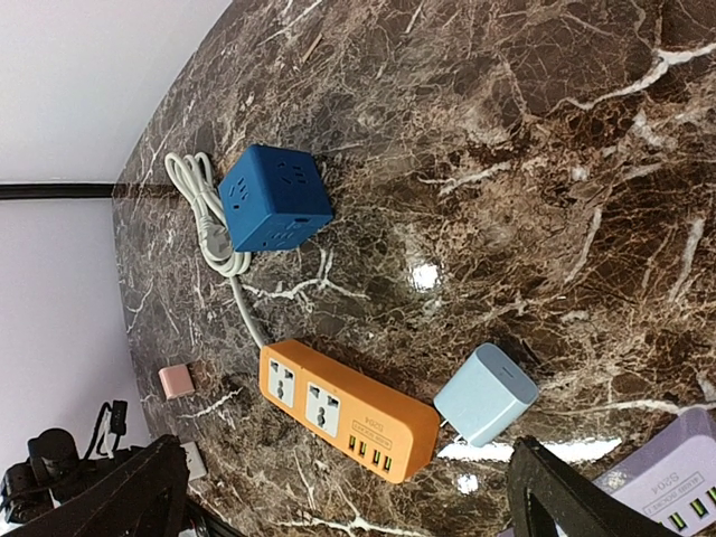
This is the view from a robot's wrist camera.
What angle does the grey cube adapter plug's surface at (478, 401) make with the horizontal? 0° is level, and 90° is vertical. 2 deg
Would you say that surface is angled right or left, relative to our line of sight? left
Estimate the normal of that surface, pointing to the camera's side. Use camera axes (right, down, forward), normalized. [-0.69, 0.05, -0.73]
